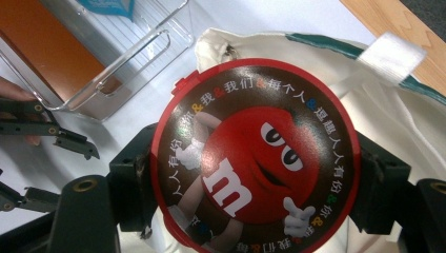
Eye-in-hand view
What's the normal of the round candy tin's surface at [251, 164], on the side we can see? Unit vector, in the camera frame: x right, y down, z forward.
[-0.02, 0.06, -1.00]

